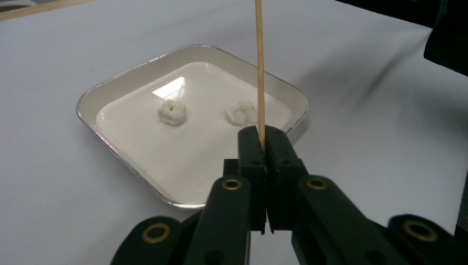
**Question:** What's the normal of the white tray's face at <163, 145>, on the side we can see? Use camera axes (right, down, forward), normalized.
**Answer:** (0.06, -0.67, -0.74)

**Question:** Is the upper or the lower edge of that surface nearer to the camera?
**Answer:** The lower edge

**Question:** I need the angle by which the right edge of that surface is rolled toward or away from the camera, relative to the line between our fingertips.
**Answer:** 4° away from the camera

